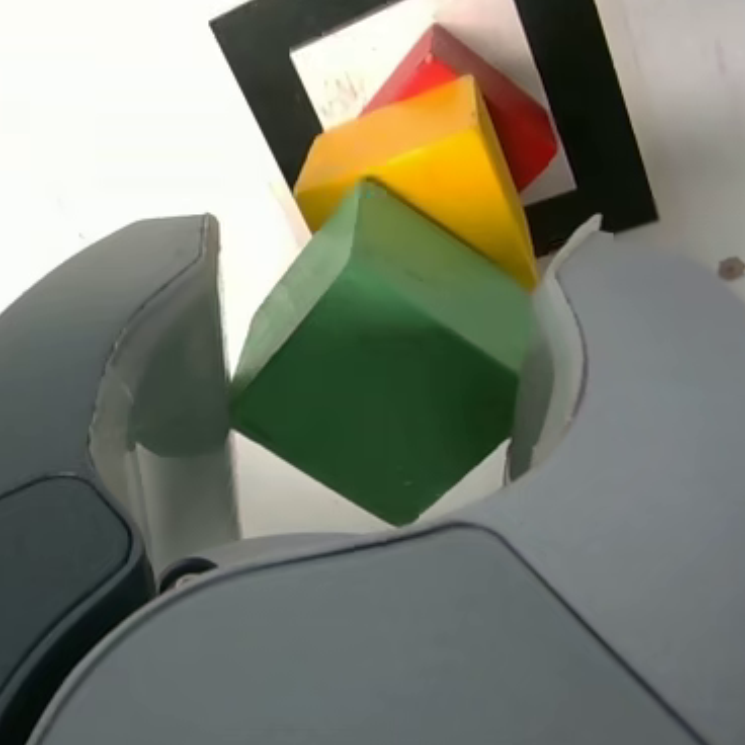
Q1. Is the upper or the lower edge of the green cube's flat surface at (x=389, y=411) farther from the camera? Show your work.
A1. Normal (right, down, forward): (-0.04, 0.44, -0.90)
Result: The lower edge

